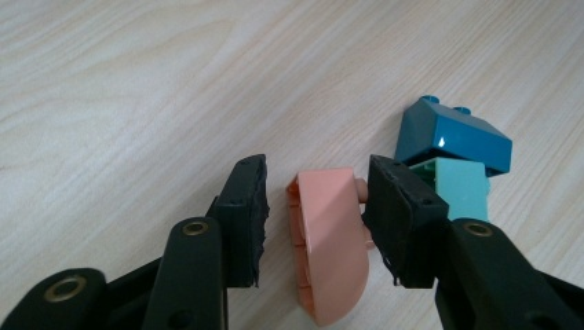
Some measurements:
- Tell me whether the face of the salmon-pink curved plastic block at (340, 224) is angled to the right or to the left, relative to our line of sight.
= To the right.
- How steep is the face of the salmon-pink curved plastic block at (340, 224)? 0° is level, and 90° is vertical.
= 1°.
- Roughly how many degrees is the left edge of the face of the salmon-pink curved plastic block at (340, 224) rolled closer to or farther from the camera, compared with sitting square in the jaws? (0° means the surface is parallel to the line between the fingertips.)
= 8° closer to the camera.
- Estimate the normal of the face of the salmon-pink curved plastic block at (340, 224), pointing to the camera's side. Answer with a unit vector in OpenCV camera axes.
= x=0.14, y=-0.23, z=-0.96
